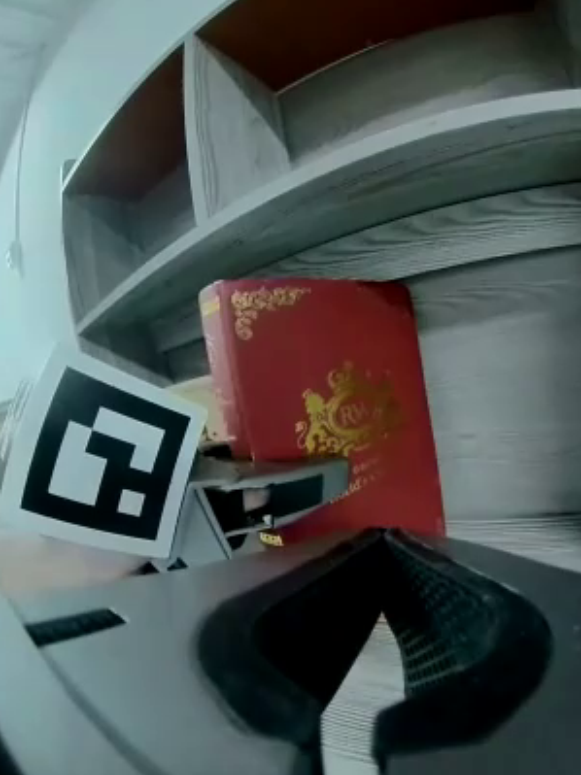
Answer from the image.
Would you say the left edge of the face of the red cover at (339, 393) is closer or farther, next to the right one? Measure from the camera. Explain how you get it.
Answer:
Normal (right, down, forward): x=0.43, y=-0.02, z=-0.90
Result: closer
